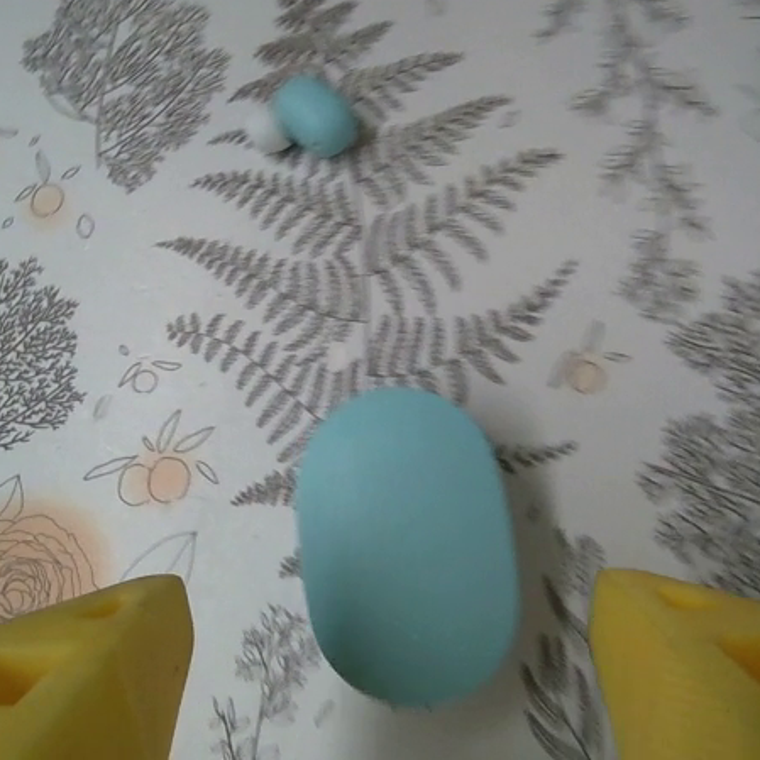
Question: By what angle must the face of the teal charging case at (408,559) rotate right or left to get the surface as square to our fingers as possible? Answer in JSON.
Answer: {"turn": "right", "degrees": 5}

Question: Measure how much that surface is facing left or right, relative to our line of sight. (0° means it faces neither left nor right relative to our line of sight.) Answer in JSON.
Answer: {"direction": "left", "degrees": 2}

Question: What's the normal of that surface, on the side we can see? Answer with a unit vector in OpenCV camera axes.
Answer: x=-0.08, y=-0.11, z=-0.99

